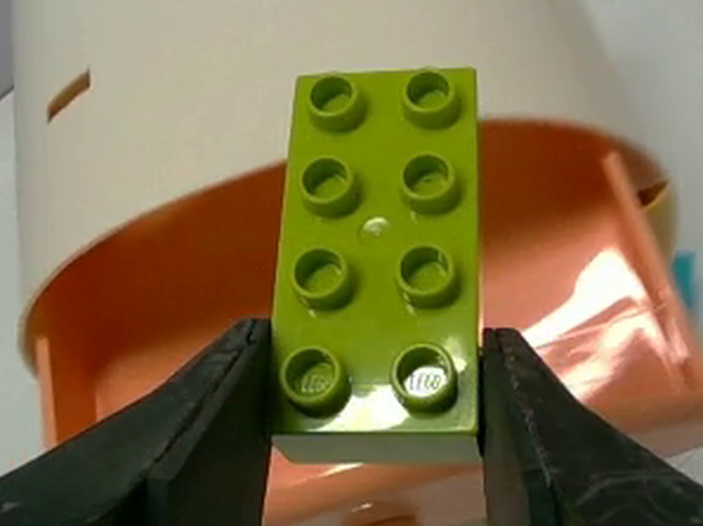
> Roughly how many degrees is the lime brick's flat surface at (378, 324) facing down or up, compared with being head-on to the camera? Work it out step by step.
Normal (right, down, forward): (-0.14, -0.43, -0.89)
Result: up by 22°
